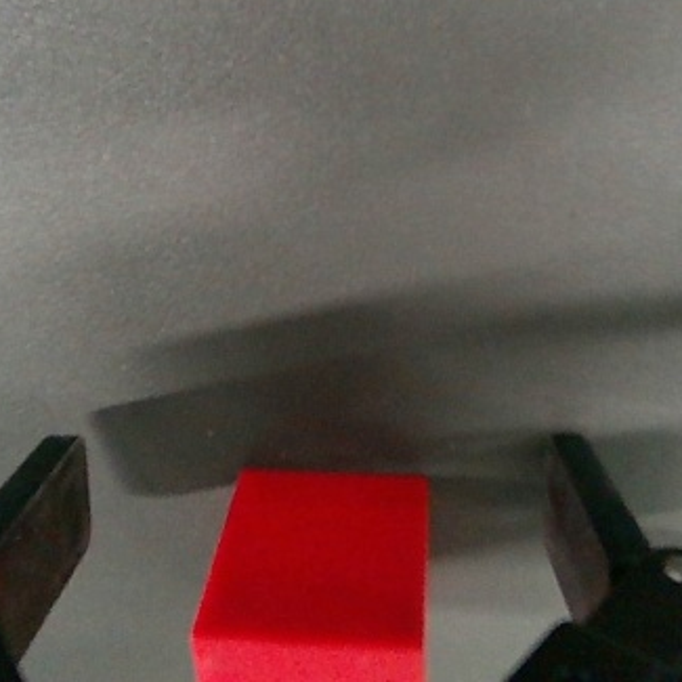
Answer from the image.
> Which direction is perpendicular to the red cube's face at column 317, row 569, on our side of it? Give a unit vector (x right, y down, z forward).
(-0.05, -0.78, -0.62)
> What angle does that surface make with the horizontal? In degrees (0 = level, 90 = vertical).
86 deg
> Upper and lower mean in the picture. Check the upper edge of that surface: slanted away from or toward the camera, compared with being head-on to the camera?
away from the camera
